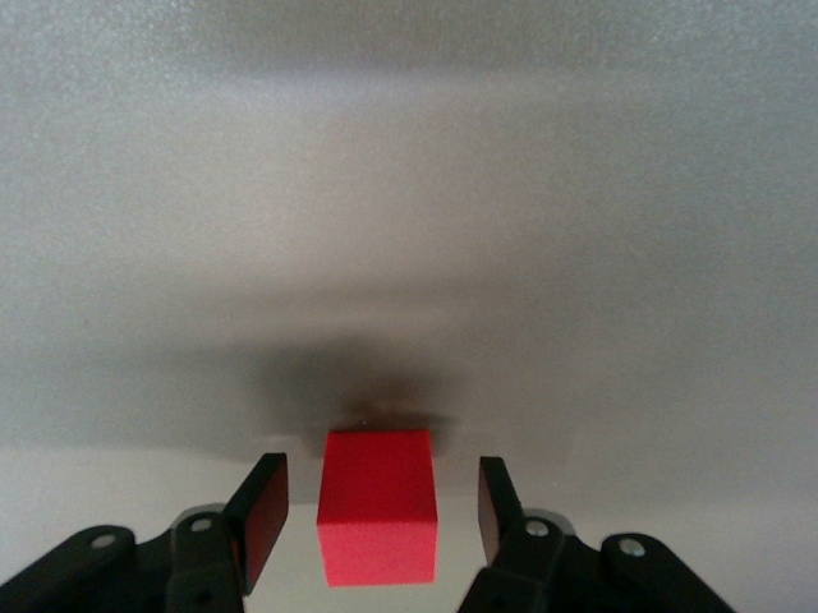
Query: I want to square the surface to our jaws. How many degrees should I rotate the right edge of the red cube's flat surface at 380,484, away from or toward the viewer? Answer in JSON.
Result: {"turn": "toward", "degrees": 1}
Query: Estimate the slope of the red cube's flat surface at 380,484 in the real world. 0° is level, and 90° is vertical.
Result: 86 deg
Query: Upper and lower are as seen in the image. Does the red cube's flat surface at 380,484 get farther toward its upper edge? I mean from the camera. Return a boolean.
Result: True
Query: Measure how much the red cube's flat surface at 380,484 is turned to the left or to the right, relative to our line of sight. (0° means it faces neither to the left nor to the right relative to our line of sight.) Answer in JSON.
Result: {"direction": "left", "degrees": 4}
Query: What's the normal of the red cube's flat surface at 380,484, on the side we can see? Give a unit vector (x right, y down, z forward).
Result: [-0.01, -0.79, -0.61]
